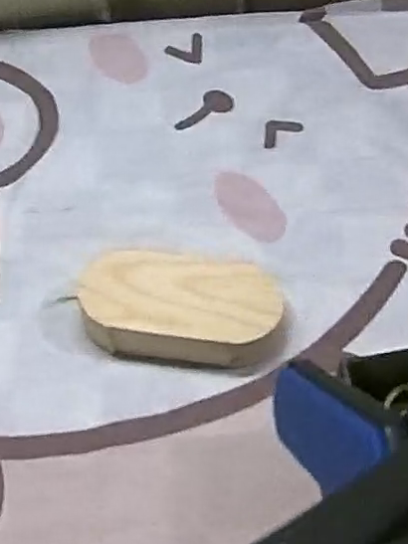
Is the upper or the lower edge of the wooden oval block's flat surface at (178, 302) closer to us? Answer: lower
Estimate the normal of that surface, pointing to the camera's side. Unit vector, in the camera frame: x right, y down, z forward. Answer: x=0.00, y=-0.54, z=-0.84
